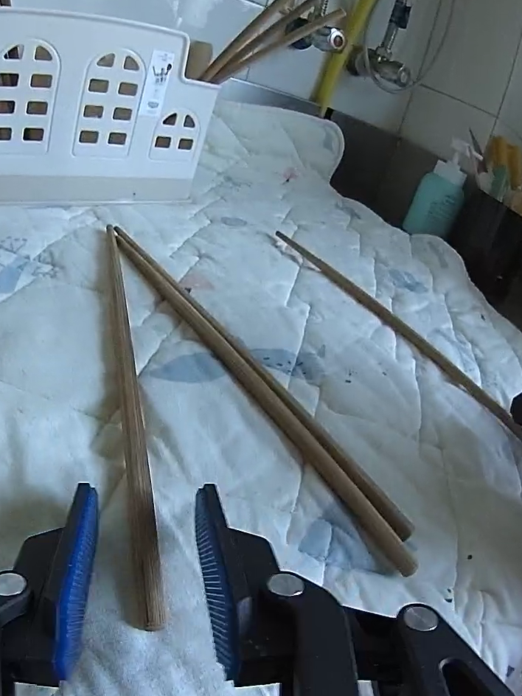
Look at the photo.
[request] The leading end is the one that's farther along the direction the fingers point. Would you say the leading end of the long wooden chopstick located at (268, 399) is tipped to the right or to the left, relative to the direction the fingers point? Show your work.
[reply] Ends: upper (111, 233); lower (412, 573)
Axis, lower to upper (right, down, forward): x=-0.61, y=-0.62, z=0.50
Fingers: x=-0.25, y=-0.19, z=0.95
Result: Left.
